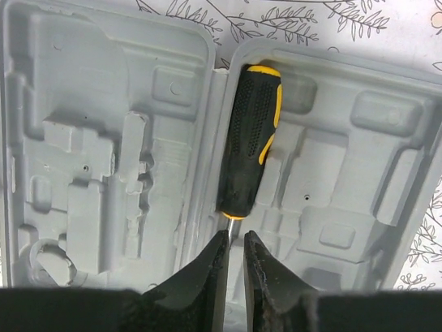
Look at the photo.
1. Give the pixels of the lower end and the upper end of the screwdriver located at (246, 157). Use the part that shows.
(225, 242) and (268, 66)
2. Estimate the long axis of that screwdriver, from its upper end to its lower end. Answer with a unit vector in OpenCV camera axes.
(-0.21, 0.94, 0.27)
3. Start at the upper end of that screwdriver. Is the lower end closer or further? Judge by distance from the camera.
further
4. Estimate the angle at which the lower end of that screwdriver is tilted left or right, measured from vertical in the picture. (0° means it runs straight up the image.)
left by 14°
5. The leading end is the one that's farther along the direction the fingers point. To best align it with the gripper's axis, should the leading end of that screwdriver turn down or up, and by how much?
turn it down by 61°
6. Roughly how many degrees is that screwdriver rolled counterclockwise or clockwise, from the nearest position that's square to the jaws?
clockwise by 15°
